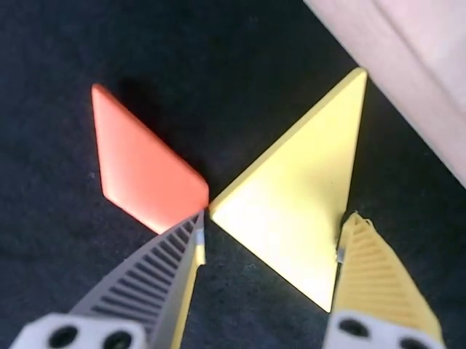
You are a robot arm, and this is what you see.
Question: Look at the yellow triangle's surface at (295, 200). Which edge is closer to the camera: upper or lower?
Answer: upper

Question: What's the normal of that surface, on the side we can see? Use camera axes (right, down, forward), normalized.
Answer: [0.04, 0.42, -0.91]

